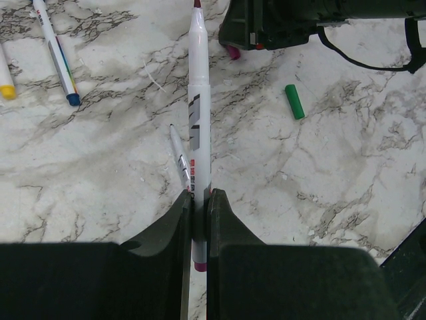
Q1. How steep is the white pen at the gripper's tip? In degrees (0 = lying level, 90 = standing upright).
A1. 27 degrees

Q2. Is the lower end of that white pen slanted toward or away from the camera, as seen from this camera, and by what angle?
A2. 13 degrees away

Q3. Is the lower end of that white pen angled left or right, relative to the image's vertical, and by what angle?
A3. 1 degree right

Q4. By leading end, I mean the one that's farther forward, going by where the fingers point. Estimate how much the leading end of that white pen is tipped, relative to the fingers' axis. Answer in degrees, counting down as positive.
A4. -55

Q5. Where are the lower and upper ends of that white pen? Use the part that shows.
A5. (201, 271) and (198, 0)

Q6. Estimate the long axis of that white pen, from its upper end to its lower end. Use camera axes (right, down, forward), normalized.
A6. [0.00, 0.97, 0.25]

